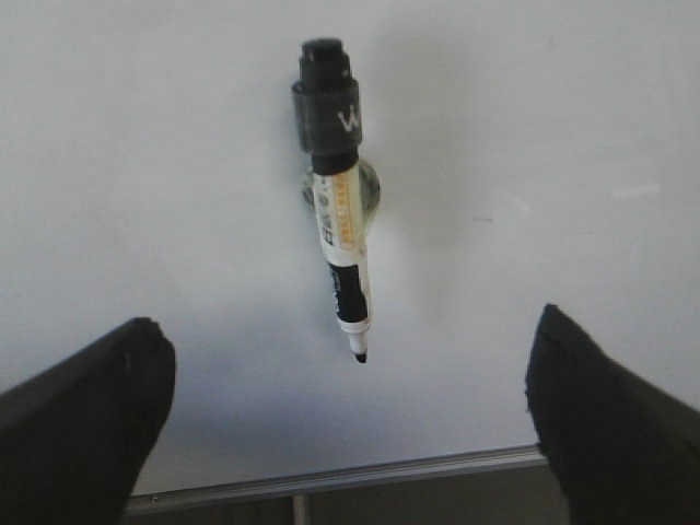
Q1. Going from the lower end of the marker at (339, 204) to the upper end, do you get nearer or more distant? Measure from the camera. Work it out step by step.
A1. Ends: upper (320, 38); lower (358, 363)
Axis, lower to upper (right, down, forward): (-0.10, -0.83, -0.55)
Result: Nearer.

